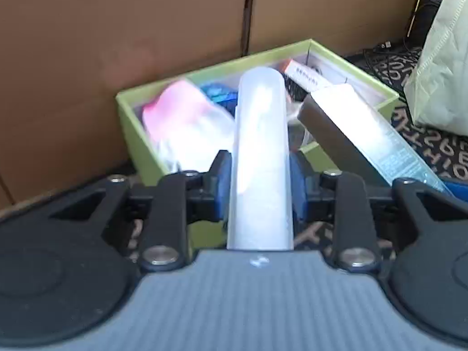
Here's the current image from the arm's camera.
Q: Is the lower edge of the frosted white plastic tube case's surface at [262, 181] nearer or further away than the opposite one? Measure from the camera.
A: Nearer.
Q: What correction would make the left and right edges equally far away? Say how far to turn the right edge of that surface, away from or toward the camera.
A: 0 degrees.
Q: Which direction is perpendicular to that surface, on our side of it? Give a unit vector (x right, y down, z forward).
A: [-0.05, -0.60, -0.80]
